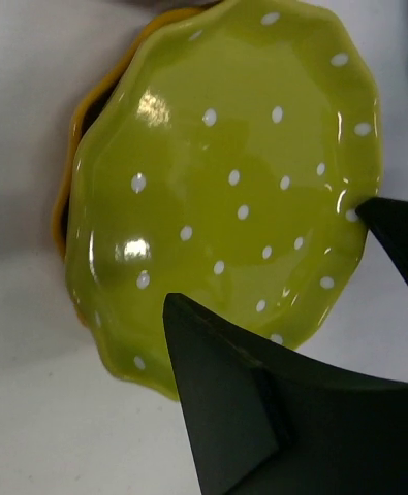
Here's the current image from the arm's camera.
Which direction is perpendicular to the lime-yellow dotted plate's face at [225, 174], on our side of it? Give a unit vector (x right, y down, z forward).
[0.65, 0.27, -0.71]
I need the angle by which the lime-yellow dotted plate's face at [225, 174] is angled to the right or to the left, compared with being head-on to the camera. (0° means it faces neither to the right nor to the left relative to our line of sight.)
44 deg right
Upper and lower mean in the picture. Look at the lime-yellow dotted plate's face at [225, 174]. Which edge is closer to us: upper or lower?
upper
